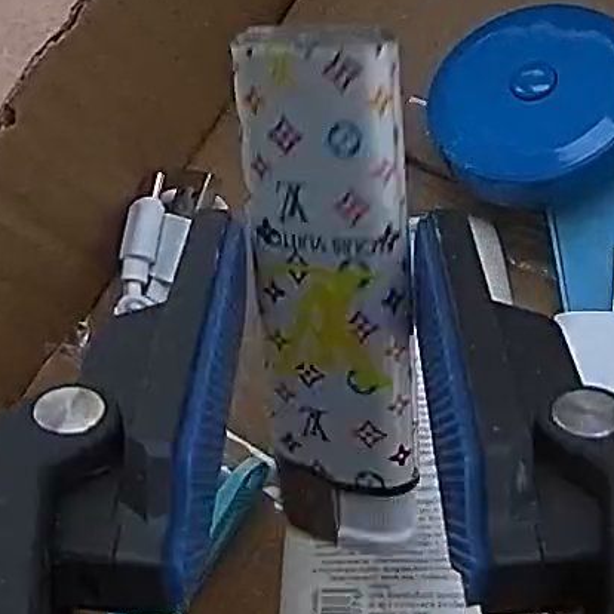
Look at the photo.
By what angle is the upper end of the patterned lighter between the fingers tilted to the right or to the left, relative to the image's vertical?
4 degrees left
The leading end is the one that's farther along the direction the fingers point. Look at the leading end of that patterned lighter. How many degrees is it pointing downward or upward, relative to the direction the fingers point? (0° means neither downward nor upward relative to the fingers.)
69 degrees up
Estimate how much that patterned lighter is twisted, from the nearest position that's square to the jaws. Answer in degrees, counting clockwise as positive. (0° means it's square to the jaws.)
-4
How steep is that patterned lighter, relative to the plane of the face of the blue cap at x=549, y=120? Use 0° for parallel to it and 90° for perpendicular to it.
35 degrees
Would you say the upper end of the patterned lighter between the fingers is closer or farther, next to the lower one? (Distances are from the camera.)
closer
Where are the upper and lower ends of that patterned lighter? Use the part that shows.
x=319, y=25 and x=352, y=541
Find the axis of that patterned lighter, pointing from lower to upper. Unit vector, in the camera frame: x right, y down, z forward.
x=-0.06, y=-0.97, z=-0.23
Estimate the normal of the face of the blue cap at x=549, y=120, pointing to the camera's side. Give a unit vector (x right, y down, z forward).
x=-0.39, y=-0.36, z=-0.85
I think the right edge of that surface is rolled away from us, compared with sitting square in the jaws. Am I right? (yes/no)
no
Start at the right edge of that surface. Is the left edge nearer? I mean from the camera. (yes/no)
no
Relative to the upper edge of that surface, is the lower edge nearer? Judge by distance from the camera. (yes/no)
yes
